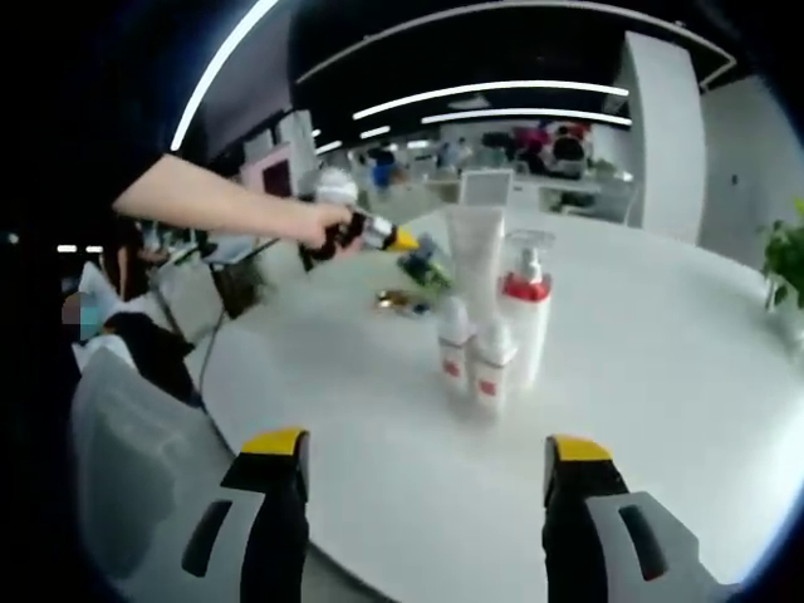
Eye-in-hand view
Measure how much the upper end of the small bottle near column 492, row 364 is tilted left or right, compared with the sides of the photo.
4 degrees right
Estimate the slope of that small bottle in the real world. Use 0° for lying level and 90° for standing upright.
82 degrees
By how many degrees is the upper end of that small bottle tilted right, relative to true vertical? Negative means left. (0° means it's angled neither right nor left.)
1
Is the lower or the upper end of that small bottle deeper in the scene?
lower
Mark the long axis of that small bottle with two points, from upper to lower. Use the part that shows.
column 495, row 315 and column 488, row 412
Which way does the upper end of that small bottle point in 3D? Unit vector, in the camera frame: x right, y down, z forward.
(-0.11, -0.92, -0.37)
